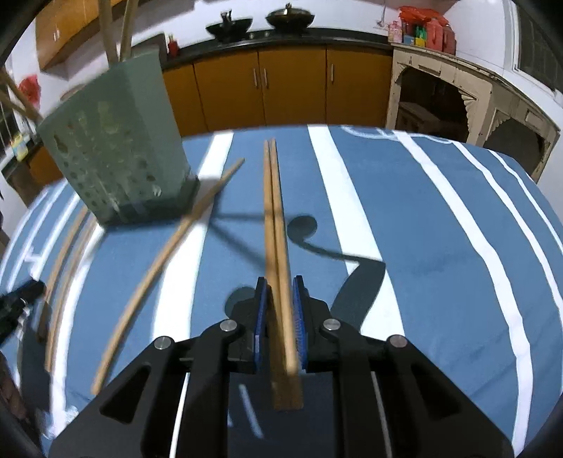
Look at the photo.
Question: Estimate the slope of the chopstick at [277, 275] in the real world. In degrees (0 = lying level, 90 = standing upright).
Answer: 1°

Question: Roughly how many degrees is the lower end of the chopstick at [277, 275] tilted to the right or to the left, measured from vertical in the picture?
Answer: to the right by 4°

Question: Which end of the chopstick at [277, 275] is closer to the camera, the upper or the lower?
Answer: the lower end

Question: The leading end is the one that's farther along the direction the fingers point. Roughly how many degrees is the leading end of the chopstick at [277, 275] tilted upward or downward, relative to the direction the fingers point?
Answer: upward by 34°

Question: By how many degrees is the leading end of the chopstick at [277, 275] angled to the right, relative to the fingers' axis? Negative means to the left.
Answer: -5

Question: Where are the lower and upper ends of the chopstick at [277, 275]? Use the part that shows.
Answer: [288, 409] and [269, 139]

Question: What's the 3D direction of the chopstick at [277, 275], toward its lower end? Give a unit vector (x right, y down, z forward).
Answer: [0.07, 0.75, -0.66]

